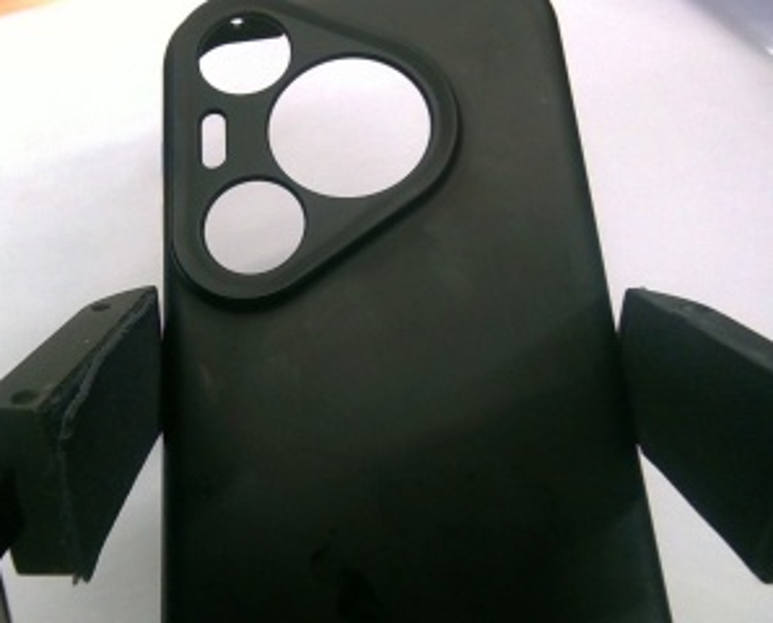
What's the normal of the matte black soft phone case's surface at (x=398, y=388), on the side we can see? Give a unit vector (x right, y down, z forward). x=0.04, y=-0.23, z=-0.97
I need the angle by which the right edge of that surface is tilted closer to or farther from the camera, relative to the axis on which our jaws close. 3 degrees closer to the camera.
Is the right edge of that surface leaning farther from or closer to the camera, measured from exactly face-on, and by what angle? 4 degrees farther from the camera.
